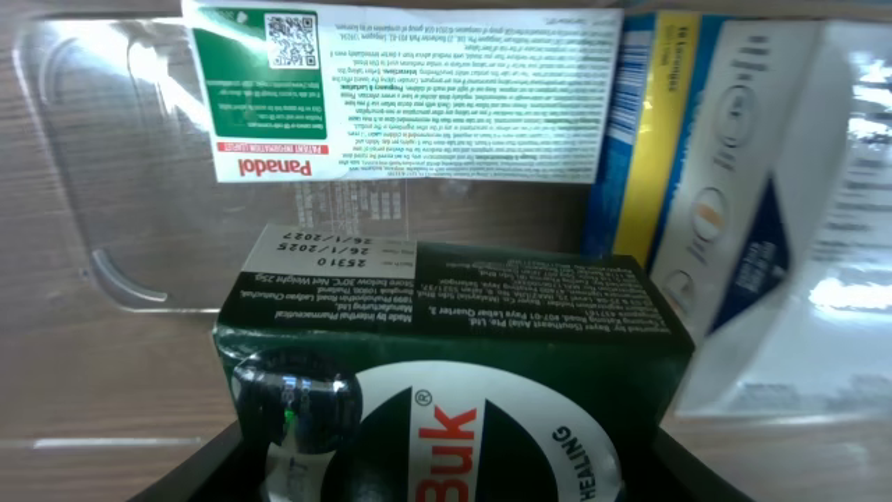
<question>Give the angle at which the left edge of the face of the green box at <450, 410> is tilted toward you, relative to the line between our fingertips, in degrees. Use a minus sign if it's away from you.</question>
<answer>3</answer>
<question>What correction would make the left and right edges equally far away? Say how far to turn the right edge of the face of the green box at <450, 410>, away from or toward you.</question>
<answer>turn it 4° toward me</answer>
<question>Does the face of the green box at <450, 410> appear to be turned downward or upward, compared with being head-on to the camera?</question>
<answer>down</answer>
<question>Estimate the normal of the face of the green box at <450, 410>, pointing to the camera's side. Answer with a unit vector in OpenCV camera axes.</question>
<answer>[0.04, 0.34, -0.94]</answer>
